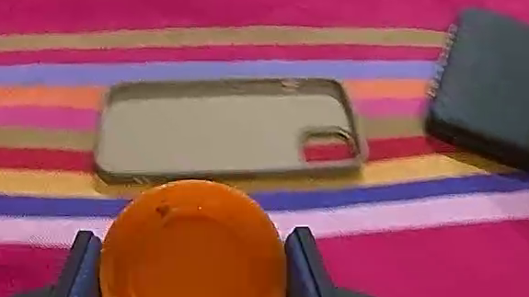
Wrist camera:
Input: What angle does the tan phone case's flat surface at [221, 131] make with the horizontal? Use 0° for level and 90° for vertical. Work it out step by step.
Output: Normal (right, down, forward): [0.09, -0.69, -0.72]
Up: [0.08, -0.72, -0.68]
Result: 3 degrees
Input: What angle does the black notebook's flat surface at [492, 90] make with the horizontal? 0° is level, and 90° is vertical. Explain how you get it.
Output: Normal (right, down, forward): [0.08, -0.68, -0.73]
Up: [0.08, -0.72, -0.68]
Result: 3 degrees
